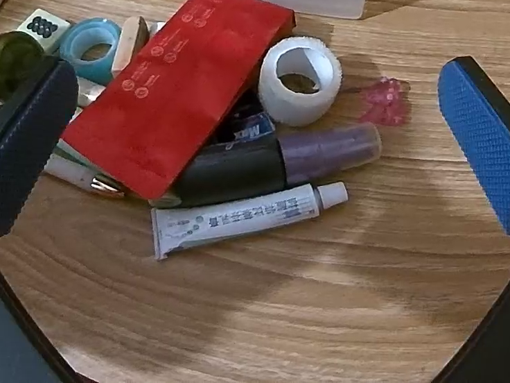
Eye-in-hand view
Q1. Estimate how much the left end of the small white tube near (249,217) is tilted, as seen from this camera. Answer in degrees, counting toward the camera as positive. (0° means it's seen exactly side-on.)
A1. -6

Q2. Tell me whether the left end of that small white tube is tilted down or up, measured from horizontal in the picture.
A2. Down

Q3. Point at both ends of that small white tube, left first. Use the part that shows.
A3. (150,233) and (346,190)

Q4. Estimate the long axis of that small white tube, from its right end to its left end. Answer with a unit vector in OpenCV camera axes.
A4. (-0.97, 0.24, 0.08)

